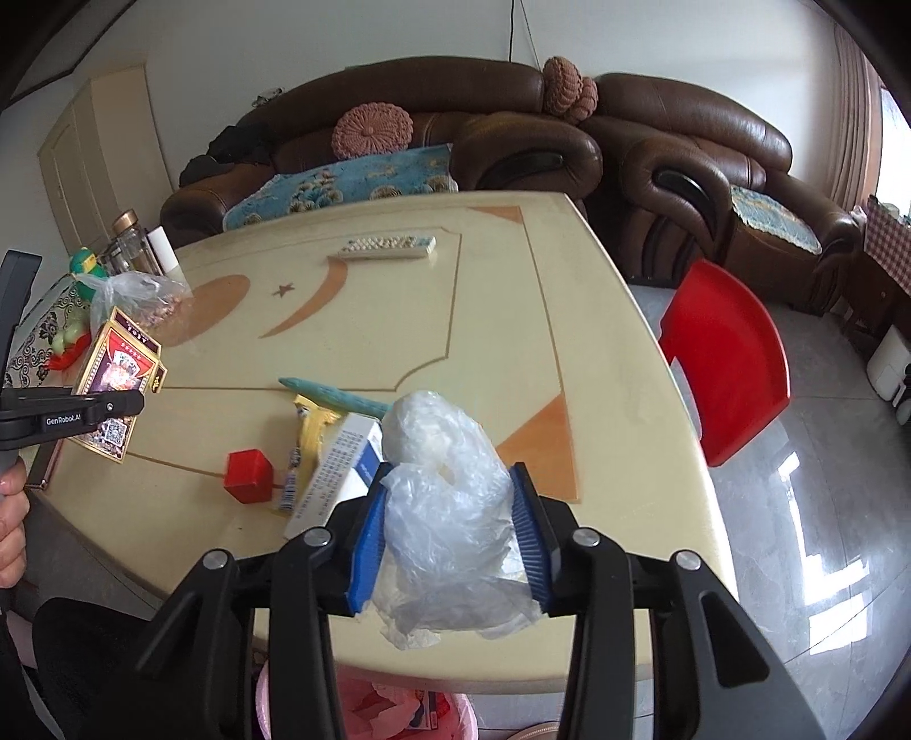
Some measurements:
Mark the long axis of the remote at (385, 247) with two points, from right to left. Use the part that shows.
(435, 246) and (336, 250)
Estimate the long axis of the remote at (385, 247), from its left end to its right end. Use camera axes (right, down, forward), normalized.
x=0.98, y=0.08, z=-0.17
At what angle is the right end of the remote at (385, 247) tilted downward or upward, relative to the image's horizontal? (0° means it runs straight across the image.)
upward by 2°
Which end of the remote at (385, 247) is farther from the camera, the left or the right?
the left end
